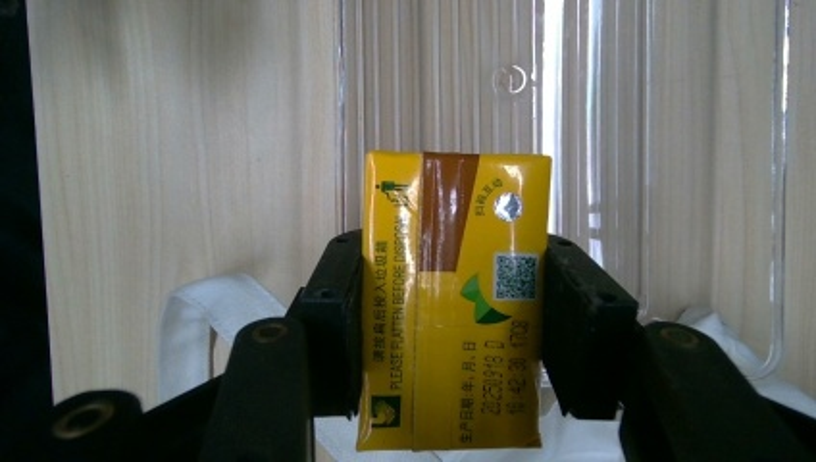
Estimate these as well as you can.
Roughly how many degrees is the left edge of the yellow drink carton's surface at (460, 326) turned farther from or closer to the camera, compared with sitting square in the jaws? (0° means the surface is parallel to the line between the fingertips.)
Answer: 3° closer
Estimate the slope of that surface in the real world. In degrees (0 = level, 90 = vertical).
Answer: 3°
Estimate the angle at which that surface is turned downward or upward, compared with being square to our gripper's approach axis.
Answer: 17° up
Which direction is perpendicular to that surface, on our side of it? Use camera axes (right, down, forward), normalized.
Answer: x=0.06, y=0.00, z=-1.00
